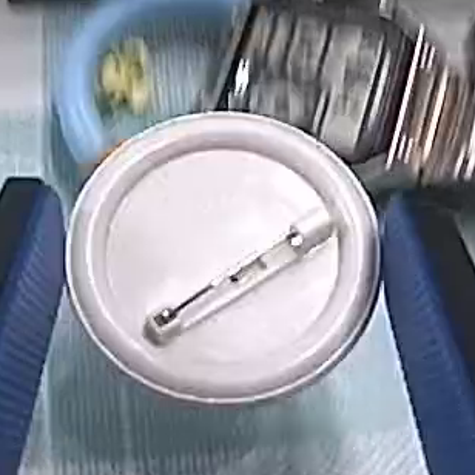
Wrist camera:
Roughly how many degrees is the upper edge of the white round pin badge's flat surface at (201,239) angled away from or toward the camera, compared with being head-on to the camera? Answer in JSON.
{"direction": "away", "degrees": 19}
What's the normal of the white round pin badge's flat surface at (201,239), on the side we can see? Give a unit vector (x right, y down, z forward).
(0.02, -0.32, -0.95)
